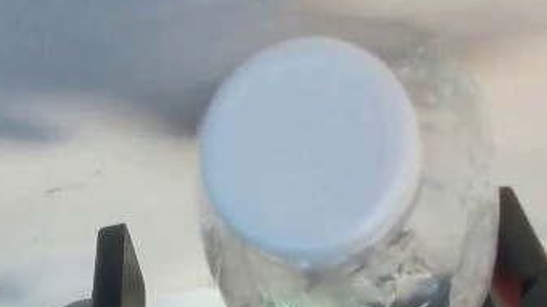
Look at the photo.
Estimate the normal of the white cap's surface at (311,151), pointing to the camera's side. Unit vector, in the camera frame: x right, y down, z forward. x=-0.12, y=-0.24, z=-0.96
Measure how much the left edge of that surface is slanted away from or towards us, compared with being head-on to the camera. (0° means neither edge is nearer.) away by 5°
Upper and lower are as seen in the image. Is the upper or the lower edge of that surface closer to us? lower
